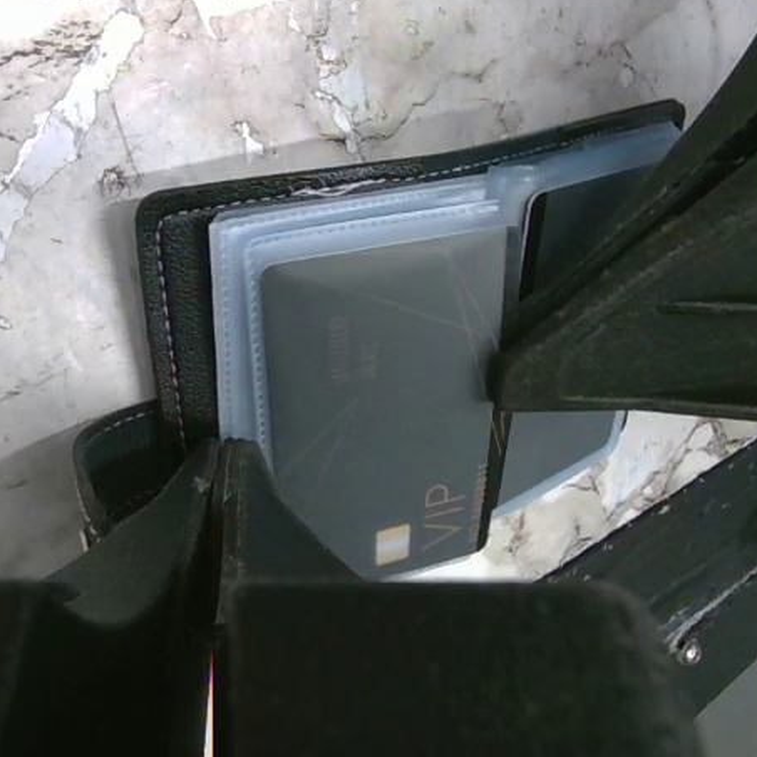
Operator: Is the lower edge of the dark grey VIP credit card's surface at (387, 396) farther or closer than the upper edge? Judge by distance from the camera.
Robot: farther
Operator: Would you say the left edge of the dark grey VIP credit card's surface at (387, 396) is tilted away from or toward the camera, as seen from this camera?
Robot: toward
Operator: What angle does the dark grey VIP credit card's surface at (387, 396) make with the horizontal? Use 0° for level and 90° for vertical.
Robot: 16°
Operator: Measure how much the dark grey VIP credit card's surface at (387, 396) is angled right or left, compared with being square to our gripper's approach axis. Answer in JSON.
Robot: {"direction": "right", "degrees": 20}
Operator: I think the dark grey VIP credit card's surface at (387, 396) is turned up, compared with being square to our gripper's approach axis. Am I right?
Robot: yes
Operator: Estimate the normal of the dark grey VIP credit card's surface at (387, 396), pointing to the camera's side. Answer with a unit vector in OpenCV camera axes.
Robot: x=0.45, y=0.41, z=-0.79
